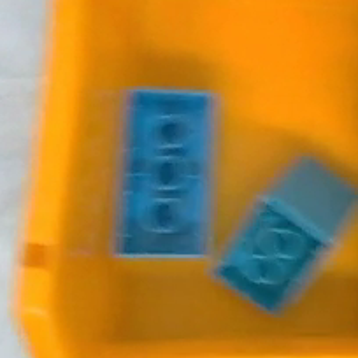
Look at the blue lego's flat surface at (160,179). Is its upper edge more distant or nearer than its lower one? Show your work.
Normal (right, down, forward): (-0.11, -0.15, -0.98)
Result: more distant

